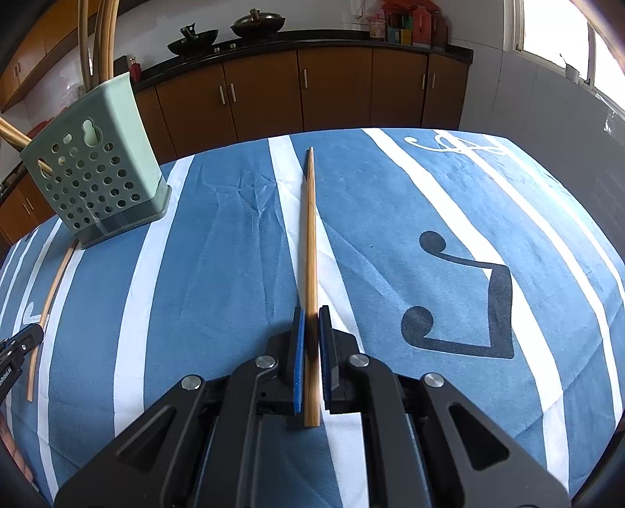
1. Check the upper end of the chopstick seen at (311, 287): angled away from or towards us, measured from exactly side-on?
away
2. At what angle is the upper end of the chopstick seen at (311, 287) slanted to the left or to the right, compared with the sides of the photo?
0 degrees
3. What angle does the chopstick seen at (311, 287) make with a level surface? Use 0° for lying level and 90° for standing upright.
0 degrees
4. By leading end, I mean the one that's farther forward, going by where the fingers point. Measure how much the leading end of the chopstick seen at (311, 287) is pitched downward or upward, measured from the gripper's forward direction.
up by 36 degrees
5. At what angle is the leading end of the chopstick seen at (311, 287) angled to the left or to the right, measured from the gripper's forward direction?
0 degrees
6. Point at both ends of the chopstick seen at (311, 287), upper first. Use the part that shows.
(311, 147) and (312, 426)
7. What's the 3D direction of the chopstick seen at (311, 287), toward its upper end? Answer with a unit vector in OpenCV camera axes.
x=0.00, y=-0.77, z=0.64
